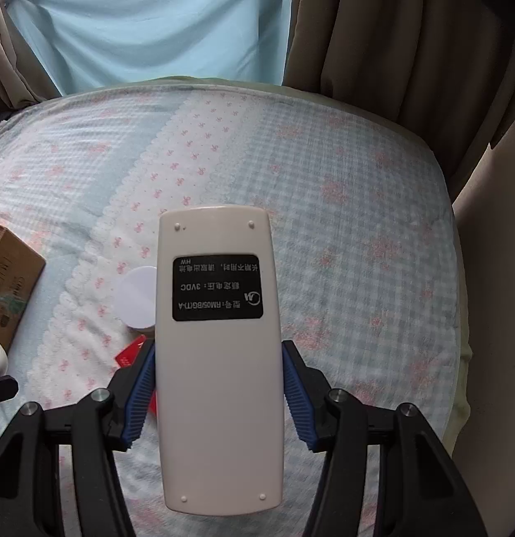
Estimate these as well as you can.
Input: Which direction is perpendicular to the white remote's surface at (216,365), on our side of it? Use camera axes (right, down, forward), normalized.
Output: x=0.11, y=-0.39, z=-0.92
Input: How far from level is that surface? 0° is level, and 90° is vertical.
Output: 5°
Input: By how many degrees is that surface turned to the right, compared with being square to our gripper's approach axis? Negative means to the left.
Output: -4
